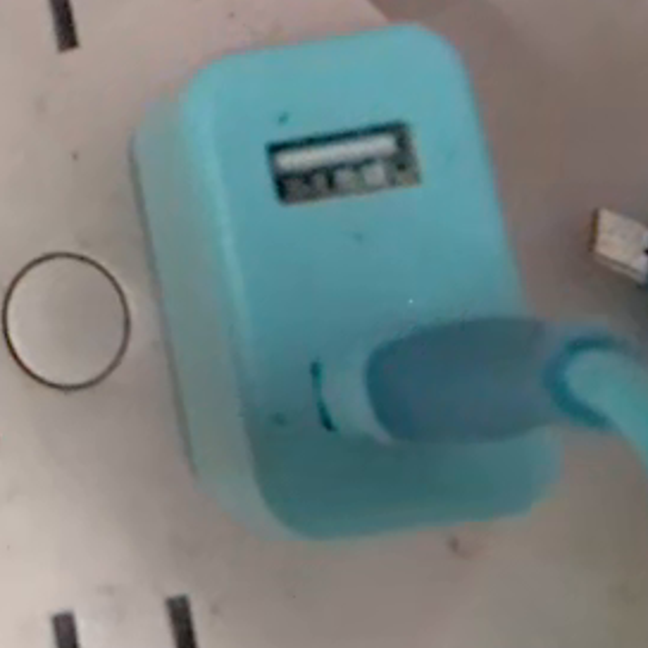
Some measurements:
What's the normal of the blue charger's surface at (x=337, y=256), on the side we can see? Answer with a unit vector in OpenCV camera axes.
[0.19, -0.03, -0.98]
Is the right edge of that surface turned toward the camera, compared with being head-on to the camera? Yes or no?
No.
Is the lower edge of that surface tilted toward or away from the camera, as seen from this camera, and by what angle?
4° toward.
